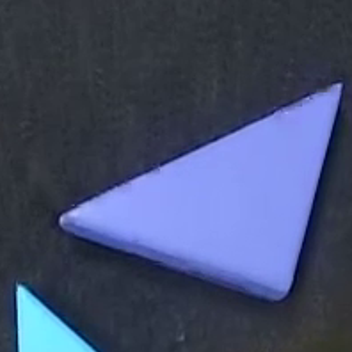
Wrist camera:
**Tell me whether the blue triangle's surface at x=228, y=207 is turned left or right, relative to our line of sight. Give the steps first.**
Normal (right, down, forward): [0.10, -0.36, -0.93]
Result: right

